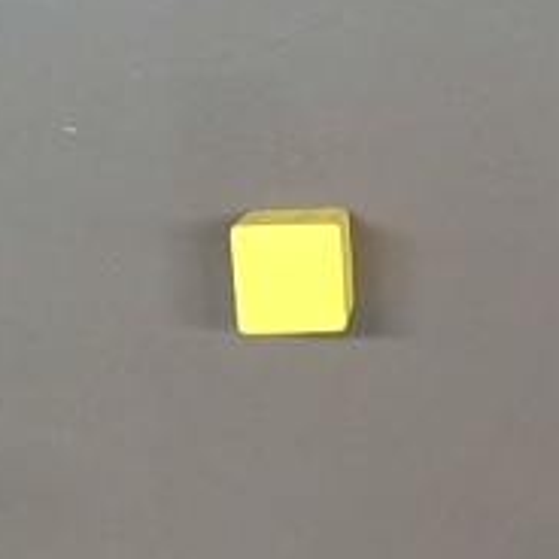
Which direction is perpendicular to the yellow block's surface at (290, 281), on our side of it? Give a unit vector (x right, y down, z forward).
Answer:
x=-0.15, y=0.18, z=-0.97
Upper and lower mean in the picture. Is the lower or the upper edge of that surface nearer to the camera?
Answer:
the upper edge
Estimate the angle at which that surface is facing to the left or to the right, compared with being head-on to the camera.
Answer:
8 degrees to the left
